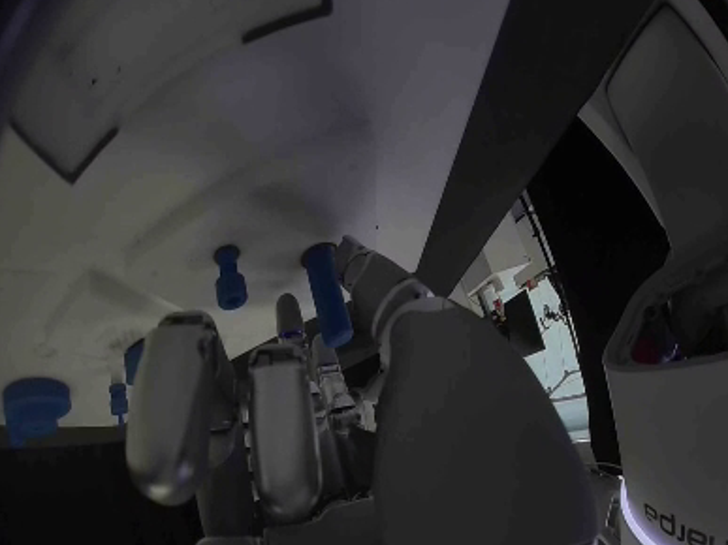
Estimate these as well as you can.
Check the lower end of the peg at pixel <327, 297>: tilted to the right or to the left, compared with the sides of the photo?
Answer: right
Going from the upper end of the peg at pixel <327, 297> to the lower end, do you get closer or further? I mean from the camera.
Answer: closer
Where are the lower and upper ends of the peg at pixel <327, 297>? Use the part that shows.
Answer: <341, 347> and <313, 245>
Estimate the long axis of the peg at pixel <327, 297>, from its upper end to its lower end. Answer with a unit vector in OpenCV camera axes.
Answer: [0.33, 0.87, -0.36]
